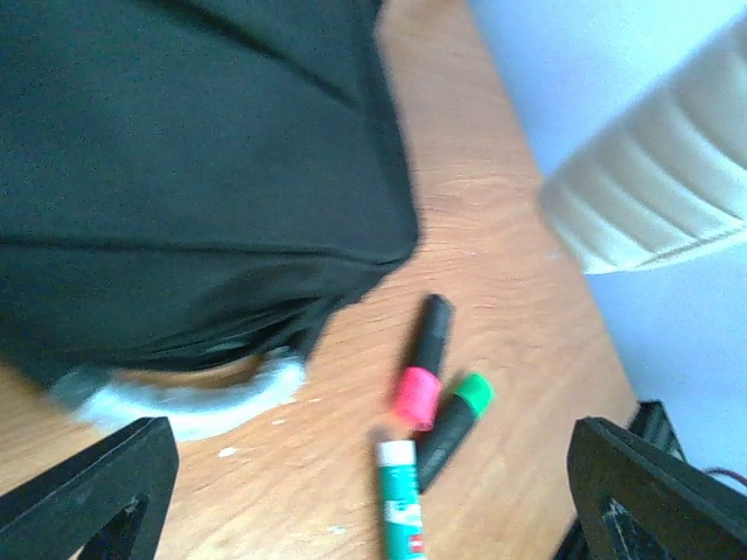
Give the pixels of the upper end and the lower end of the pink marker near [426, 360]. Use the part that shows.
[442, 295] and [410, 428]
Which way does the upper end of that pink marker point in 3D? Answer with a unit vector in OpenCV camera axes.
(0.27, -0.68, 0.68)
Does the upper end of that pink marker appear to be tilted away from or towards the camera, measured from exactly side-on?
away
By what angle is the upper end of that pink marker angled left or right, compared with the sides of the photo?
right by 14°
